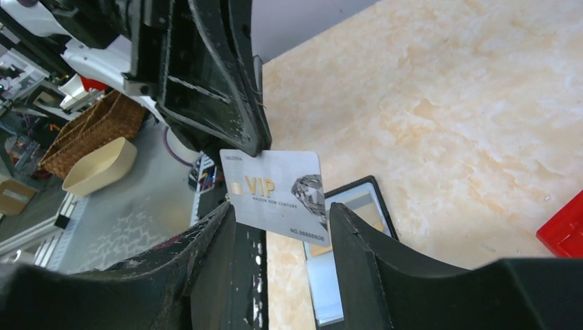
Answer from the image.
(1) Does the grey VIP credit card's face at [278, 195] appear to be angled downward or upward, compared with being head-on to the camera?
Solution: downward
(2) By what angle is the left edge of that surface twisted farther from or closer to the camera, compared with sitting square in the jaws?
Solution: 43 deg farther from the camera
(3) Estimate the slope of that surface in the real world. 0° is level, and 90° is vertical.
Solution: 49 deg
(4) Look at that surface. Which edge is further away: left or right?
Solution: the left edge
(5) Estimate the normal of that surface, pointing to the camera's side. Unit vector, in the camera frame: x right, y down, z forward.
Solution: [-0.68, 0.24, -0.70]
